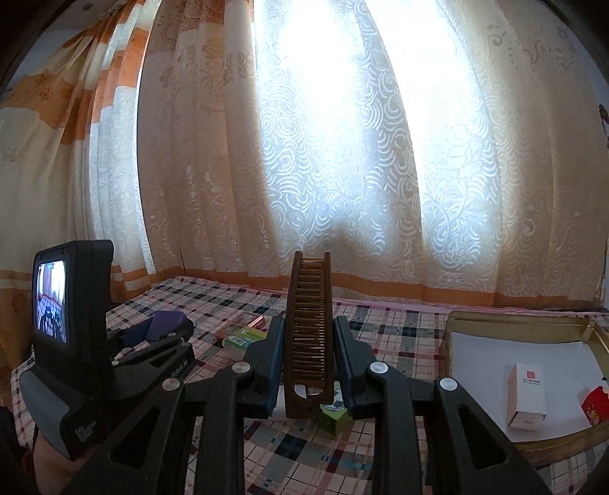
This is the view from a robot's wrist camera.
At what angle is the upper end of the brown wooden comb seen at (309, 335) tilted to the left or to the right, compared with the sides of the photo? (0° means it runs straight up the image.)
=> Right by 1 degree
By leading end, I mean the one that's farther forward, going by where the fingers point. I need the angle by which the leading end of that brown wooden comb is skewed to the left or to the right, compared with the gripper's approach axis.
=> Right by 2 degrees
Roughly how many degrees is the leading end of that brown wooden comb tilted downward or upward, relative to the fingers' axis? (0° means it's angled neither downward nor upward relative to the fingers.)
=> Up by 35 degrees
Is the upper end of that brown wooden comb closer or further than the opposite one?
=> Further
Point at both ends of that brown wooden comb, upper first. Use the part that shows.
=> (310, 251) and (307, 419)
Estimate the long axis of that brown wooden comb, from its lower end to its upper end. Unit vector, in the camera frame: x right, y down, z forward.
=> [0.03, -0.72, 0.69]
